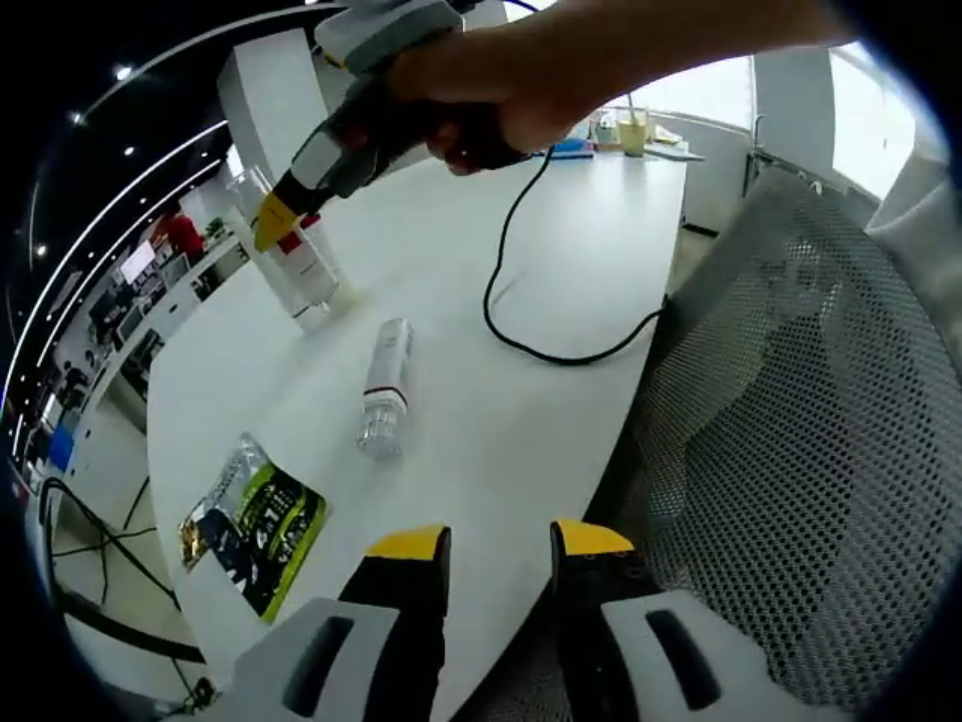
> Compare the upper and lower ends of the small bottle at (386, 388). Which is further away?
The upper end
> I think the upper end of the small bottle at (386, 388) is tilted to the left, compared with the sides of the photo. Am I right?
No
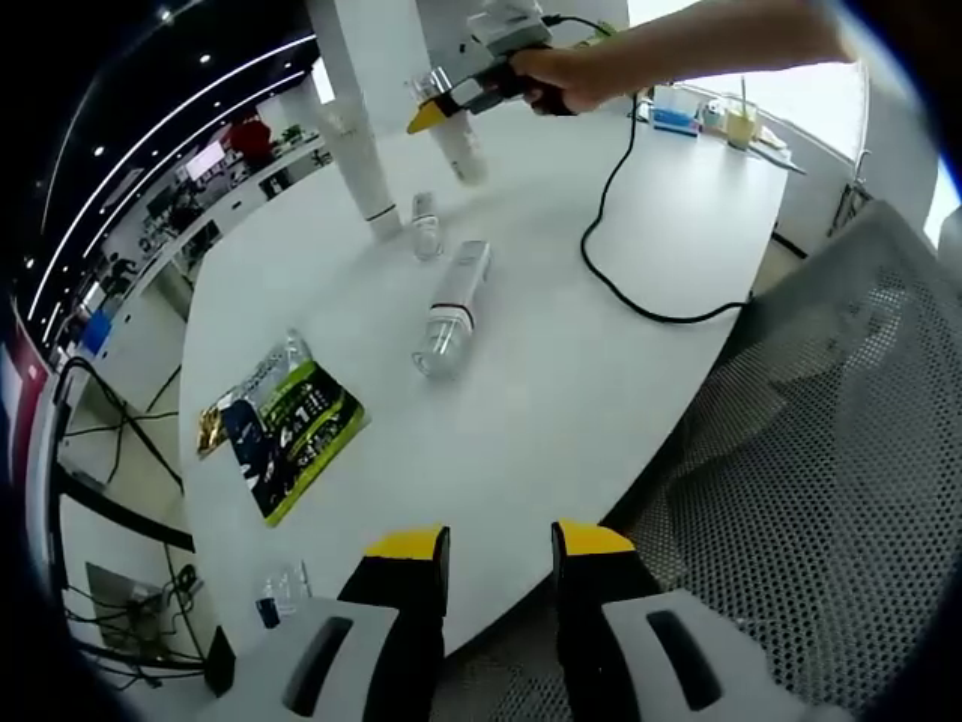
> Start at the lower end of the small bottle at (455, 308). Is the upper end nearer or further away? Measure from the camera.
Further away
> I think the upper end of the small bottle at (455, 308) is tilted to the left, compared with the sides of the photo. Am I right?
No
